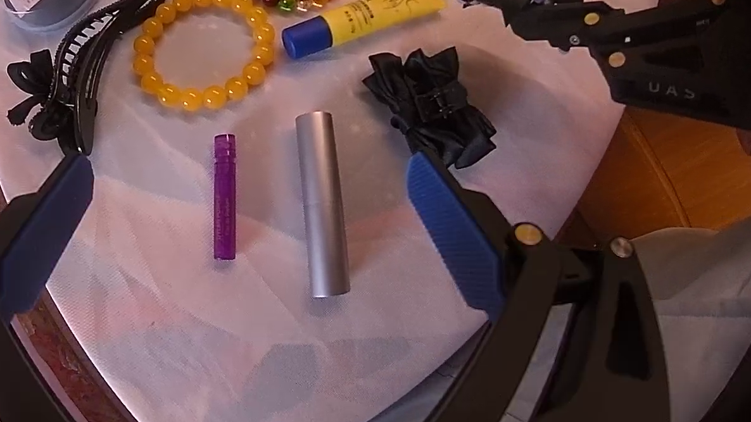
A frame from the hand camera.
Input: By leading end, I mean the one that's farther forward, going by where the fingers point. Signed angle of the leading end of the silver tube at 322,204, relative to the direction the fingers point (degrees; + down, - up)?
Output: -48
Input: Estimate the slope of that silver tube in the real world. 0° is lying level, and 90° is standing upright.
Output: 1°
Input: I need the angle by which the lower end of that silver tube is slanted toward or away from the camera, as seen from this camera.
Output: 3° toward
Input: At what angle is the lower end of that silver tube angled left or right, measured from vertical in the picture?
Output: 6° right
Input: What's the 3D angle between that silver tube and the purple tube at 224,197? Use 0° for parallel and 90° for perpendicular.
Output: 4°
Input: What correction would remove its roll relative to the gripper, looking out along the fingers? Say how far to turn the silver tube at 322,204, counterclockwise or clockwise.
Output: turn it 6° clockwise
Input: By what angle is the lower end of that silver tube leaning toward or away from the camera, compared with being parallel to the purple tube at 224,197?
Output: 2° away
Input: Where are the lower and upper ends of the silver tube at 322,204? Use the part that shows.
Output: 331,296 and 311,112
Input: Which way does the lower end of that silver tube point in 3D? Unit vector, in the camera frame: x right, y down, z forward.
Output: [0.15, 0.99, -0.01]
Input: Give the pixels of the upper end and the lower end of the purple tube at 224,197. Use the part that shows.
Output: 225,134 and 224,259
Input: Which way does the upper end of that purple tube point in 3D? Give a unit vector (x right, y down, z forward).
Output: [-0.09, -0.99, 0.05]
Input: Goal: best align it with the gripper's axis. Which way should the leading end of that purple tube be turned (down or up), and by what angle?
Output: turn it 46° down
